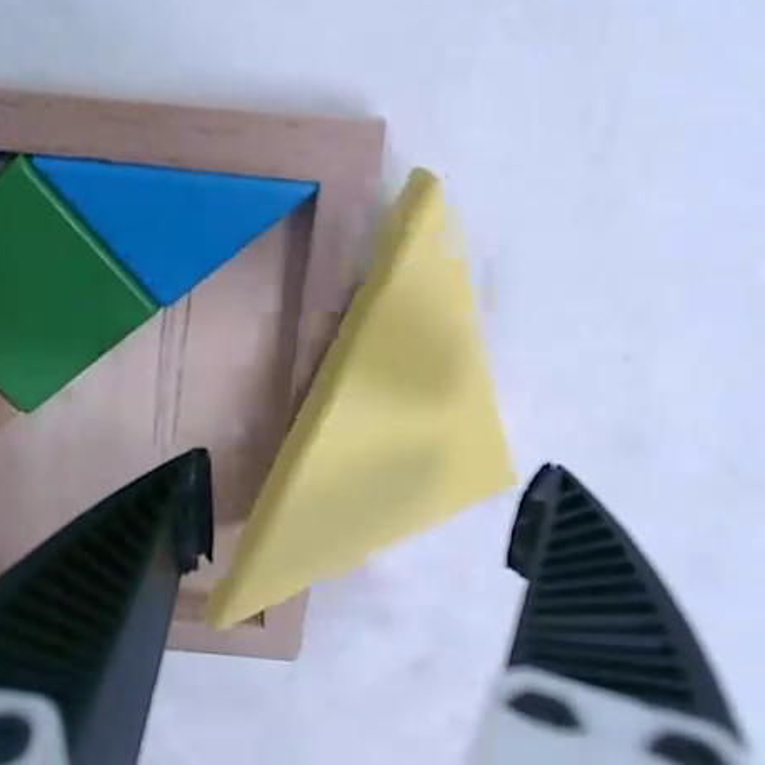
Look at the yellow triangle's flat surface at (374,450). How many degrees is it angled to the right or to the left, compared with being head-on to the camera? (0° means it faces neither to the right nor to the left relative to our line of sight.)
24° to the right.
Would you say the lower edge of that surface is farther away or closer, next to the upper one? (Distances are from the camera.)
Farther away.
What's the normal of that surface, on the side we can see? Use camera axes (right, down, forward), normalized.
(0.38, 0.38, -0.84)
